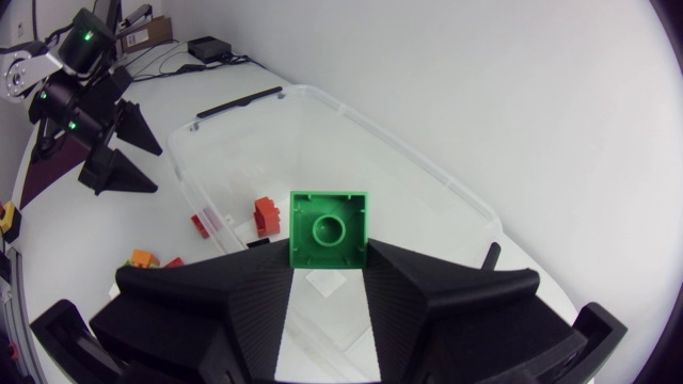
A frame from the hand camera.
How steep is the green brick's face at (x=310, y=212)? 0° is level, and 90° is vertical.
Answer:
31°
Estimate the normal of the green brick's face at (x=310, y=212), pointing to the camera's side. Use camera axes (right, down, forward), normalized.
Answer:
[0.07, -0.18, -0.98]
